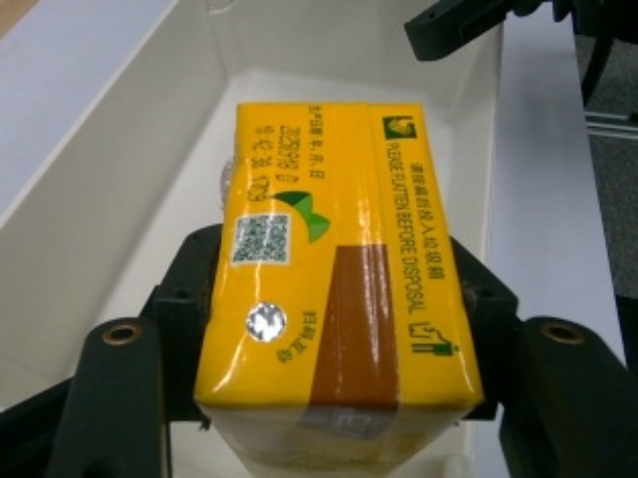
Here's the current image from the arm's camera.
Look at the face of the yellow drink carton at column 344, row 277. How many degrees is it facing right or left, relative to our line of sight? Right by 6°
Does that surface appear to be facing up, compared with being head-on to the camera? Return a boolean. True
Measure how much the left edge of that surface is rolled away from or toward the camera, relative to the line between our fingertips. Away from the camera by 2°
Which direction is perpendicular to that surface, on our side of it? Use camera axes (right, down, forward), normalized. [0.05, -0.51, -0.86]
